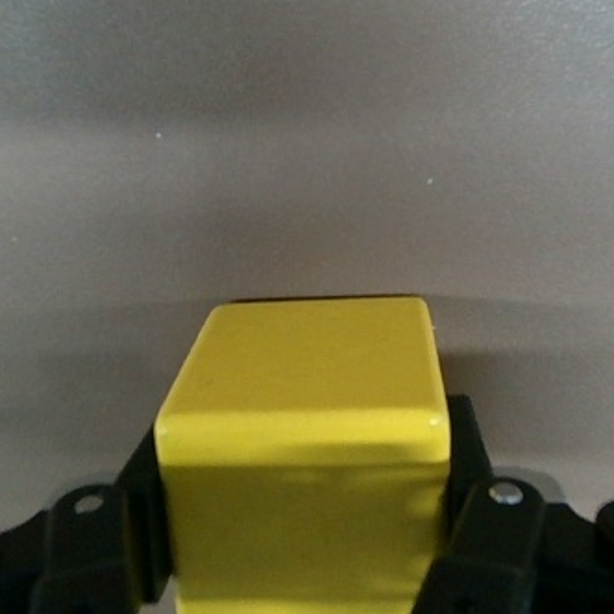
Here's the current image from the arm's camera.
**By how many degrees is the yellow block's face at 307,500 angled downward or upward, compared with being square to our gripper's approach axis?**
Downward by 6 degrees

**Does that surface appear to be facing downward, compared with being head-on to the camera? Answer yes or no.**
Yes

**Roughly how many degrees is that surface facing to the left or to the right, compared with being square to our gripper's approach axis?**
To the left by 2 degrees

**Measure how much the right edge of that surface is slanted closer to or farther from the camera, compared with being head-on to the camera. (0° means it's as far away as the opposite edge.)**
Closer to the camera by 6 degrees

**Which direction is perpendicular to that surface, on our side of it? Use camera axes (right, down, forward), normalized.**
(-0.09, 0.40, -0.91)

